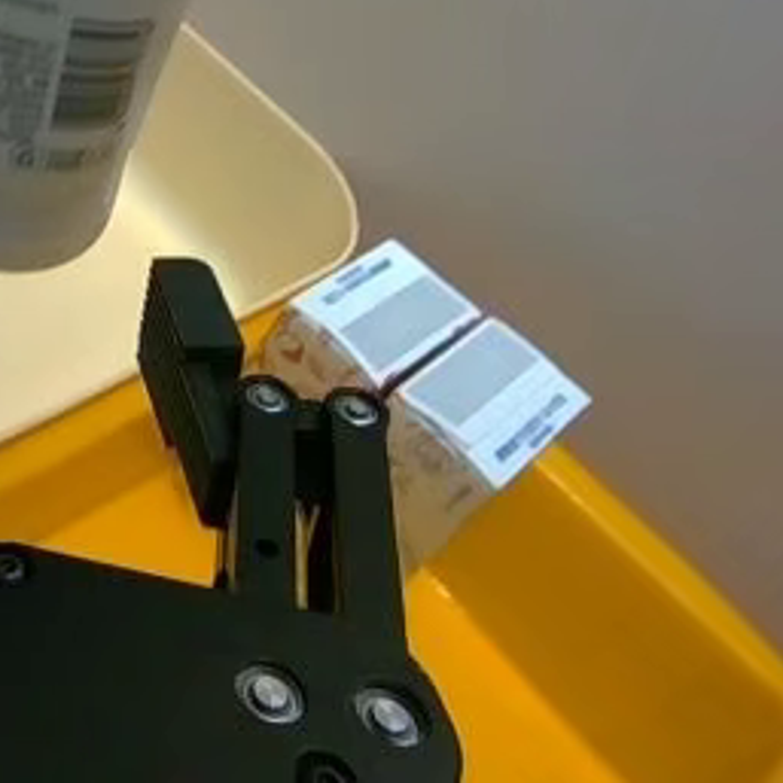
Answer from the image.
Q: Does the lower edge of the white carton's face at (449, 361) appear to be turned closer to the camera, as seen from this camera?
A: Yes.
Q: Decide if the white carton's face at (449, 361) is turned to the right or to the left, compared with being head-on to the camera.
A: Right.
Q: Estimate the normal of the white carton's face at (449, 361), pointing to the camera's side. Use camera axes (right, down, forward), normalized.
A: (0.46, -0.61, -0.65)
